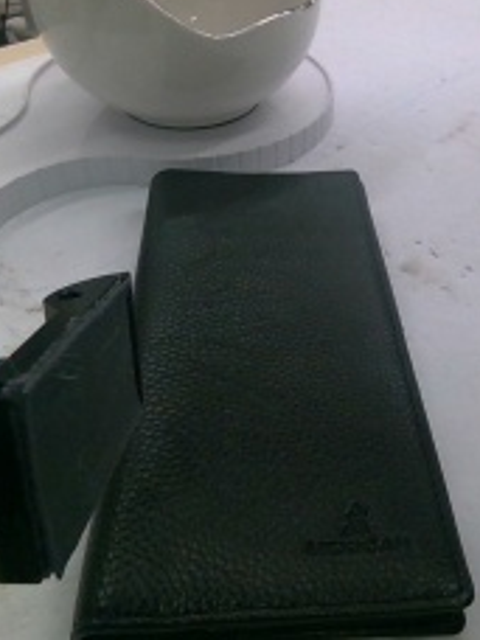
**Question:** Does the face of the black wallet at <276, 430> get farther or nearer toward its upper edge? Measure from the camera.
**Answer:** farther

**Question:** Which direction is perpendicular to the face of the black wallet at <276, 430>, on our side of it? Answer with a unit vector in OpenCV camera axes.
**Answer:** (-0.02, -0.70, -0.72)

